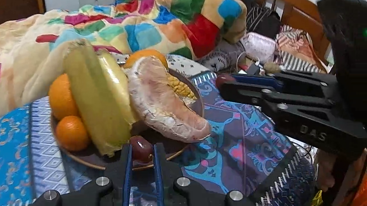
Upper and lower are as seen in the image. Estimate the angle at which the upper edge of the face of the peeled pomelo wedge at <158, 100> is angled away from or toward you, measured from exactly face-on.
Away by 23 deg.
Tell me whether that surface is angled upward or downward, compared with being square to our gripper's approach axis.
Up.
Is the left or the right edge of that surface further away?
Right.
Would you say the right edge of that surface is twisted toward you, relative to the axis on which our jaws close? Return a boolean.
False
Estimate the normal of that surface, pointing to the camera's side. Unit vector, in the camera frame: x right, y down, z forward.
(0.49, -0.35, -0.80)
